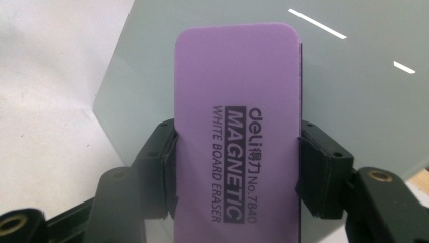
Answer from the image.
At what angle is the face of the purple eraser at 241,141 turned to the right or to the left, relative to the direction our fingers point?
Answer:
8° to the left
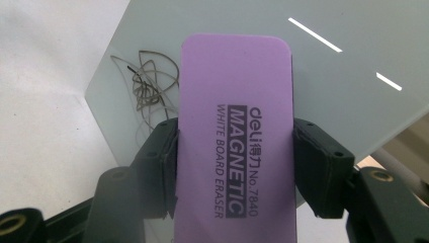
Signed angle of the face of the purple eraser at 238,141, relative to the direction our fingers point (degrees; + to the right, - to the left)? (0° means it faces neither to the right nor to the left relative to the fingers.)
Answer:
0
